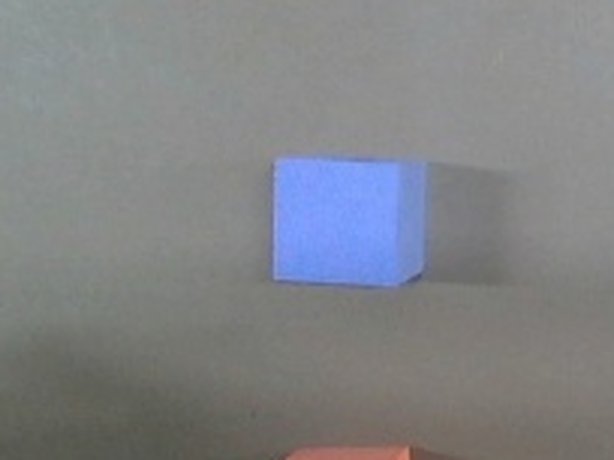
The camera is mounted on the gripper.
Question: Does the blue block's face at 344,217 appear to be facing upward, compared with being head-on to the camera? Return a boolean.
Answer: false

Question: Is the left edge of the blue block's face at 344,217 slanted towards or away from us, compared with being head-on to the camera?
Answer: away

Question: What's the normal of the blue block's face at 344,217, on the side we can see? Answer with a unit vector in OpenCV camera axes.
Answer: x=-0.36, y=0.15, z=-0.92

